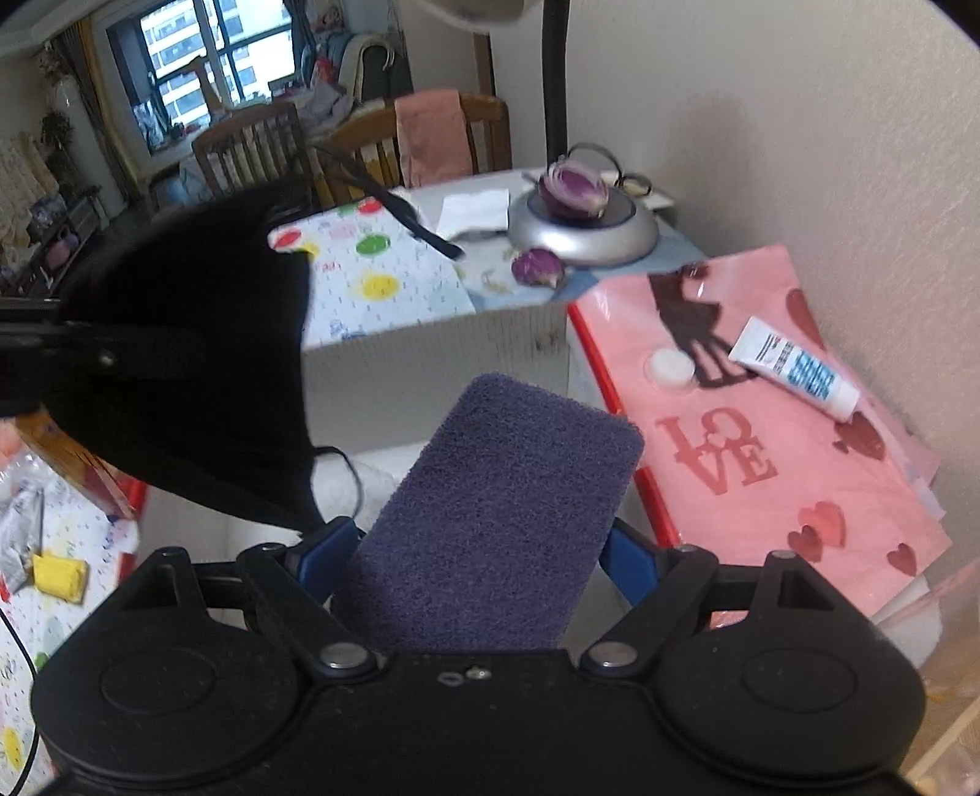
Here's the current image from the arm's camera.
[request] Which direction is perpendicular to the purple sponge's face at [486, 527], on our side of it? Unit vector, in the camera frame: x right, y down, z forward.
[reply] [-0.01, -0.58, -0.81]
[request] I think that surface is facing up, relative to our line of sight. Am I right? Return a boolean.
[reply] true
